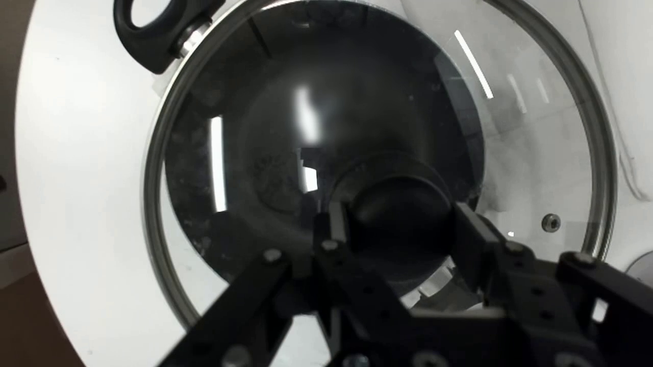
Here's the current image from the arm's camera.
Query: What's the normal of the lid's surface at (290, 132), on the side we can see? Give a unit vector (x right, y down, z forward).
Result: x=-0.01, y=0.10, z=-1.00
